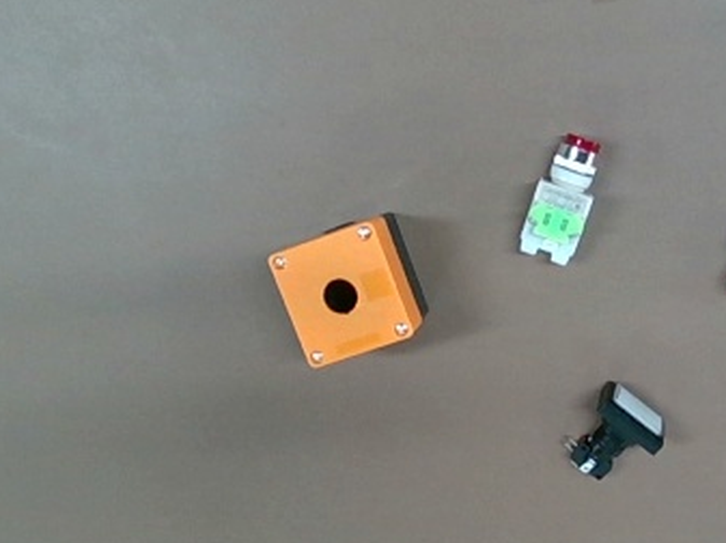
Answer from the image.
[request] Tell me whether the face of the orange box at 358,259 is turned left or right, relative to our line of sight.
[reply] left
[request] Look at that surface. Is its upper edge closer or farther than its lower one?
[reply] closer
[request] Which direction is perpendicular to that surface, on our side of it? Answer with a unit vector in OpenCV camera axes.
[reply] [-0.23, 0.18, -0.96]
